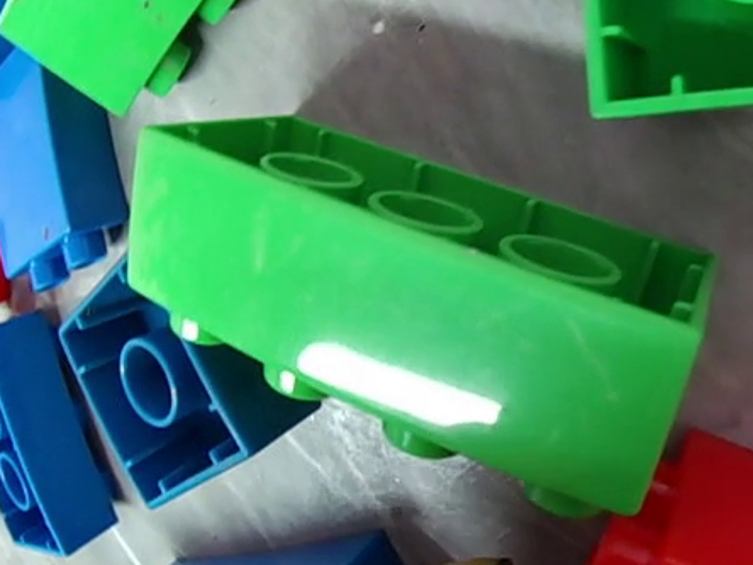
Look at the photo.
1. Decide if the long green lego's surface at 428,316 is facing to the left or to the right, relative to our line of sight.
To the left
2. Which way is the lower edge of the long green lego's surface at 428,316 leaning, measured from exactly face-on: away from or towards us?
Away from us
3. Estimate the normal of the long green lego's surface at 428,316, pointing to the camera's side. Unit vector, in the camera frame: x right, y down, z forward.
[-0.48, 0.20, -0.86]
